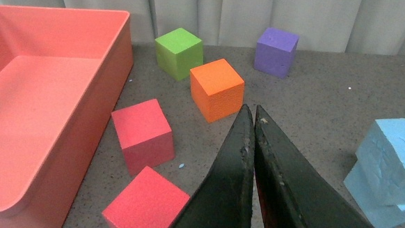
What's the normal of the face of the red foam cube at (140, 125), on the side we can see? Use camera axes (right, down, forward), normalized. [-0.01, -0.67, -0.74]
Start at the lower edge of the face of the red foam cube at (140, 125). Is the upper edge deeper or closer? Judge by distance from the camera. Deeper.
